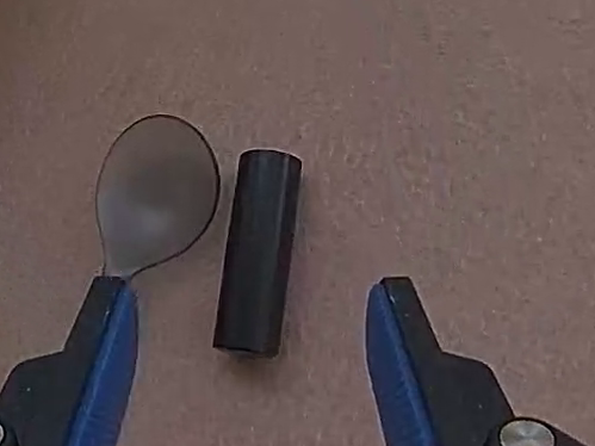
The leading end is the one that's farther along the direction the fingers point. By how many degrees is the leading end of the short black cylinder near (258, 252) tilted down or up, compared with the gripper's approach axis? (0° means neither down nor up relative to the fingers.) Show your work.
Ends: upper (272, 150); lower (244, 354)
Axis, lower to upper (right, down, forward): [0.12, -0.97, 0.21]
Fingers: [-0.06, -0.40, 0.91]
Result: up by 55 deg
